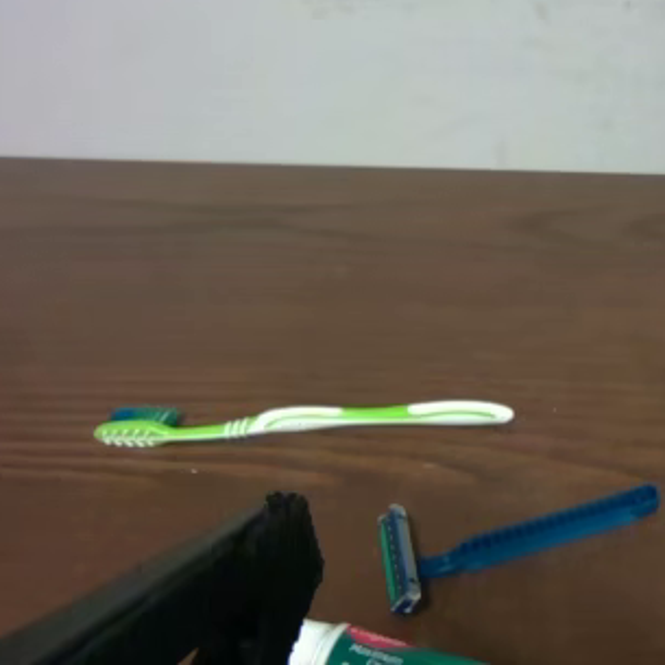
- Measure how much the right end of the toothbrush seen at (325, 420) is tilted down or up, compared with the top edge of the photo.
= up by 4 deg
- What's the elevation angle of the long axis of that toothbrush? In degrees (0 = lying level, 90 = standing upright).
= 0 deg
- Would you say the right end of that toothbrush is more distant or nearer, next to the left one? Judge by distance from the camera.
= nearer
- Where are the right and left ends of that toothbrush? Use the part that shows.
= (513, 407) and (94, 434)
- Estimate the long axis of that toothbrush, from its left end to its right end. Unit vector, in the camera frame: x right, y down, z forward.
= x=0.97, y=-0.03, z=-0.23
